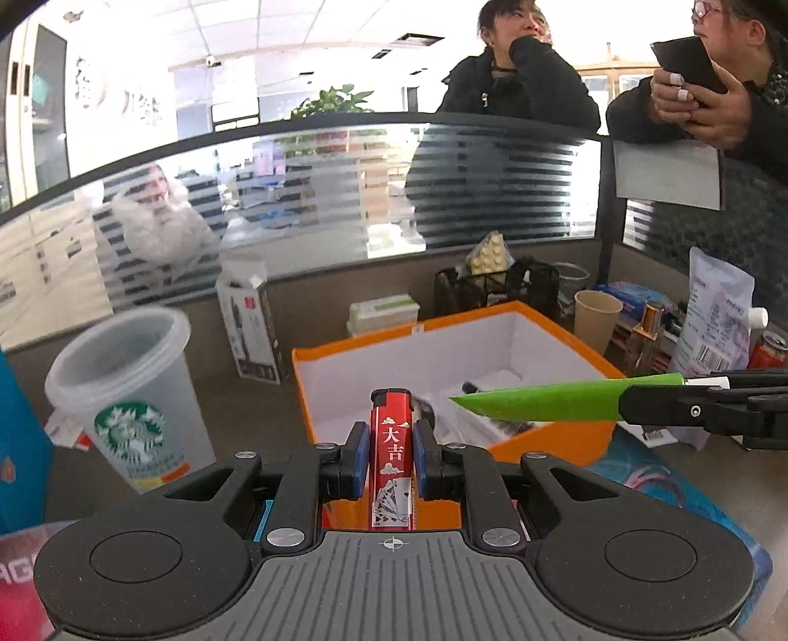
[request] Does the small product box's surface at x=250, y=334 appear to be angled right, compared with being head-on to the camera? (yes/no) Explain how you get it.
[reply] Normal (right, down, forward): (-0.30, 0.47, -0.83)
Result: No
